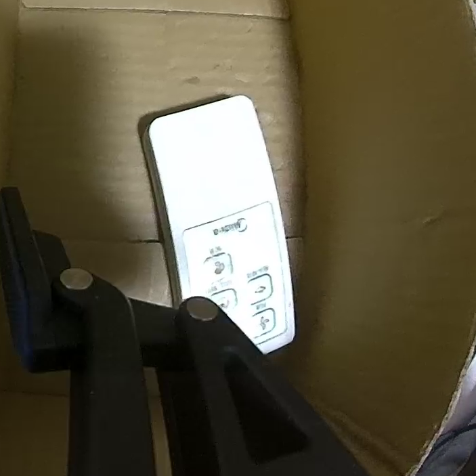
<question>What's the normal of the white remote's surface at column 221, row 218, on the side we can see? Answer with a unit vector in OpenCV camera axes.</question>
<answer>x=0.40, y=0.05, z=-0.92</answer>
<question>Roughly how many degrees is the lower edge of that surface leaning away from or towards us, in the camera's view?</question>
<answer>0°.</answer>
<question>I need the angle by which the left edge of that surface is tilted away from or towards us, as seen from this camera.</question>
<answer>21° towards.</answer>
